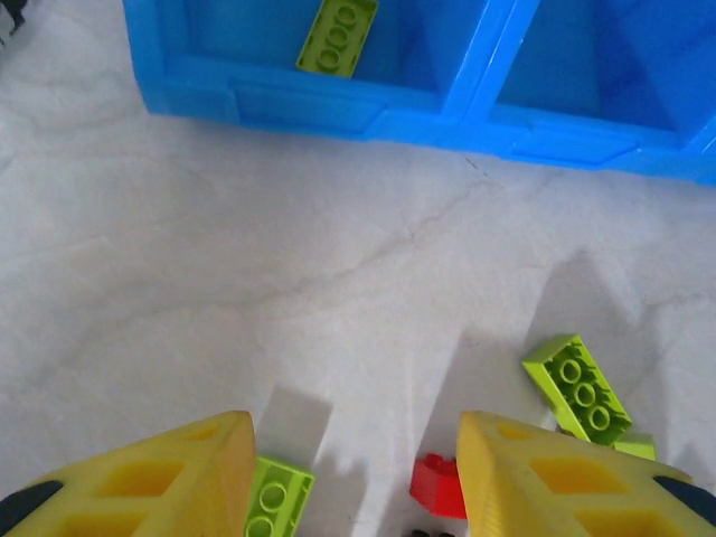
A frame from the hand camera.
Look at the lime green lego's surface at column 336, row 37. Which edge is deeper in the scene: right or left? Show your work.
Normal (right, down, forward): (0.27, -0.16, -0.95)
Result: Right
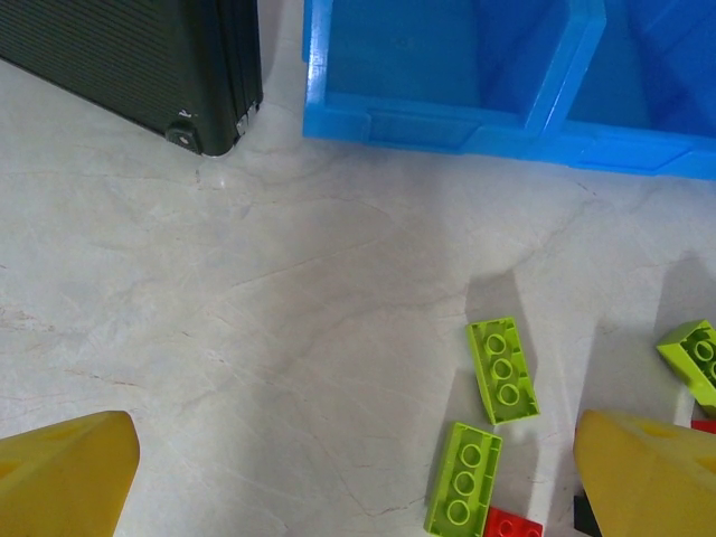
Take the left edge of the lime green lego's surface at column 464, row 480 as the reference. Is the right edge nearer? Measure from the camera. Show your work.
Normal (right, down, forward): (0.12, -0.31, -0.94)
Result: No
